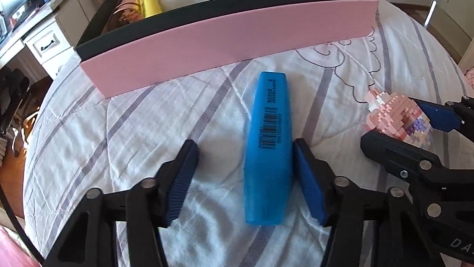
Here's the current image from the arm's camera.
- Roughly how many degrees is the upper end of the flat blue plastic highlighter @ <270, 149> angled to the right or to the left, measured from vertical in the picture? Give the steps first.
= Ends: upper <272, 72>; lower <264, 226>
Result: 3° to the right
